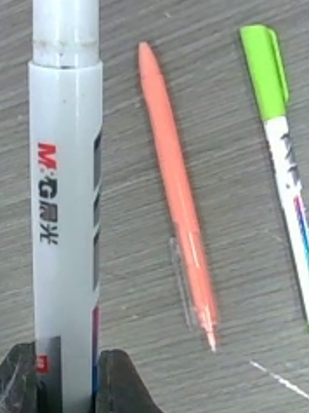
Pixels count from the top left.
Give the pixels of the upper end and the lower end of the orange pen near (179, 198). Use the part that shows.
(143, 43) and (214, 350)
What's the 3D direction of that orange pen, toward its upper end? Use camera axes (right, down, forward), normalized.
[-0.23, -0.97, 0.01]
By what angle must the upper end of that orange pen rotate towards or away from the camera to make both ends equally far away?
Turn it towards the camera by 1°.
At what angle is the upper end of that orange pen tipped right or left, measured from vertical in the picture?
Left by 13°.
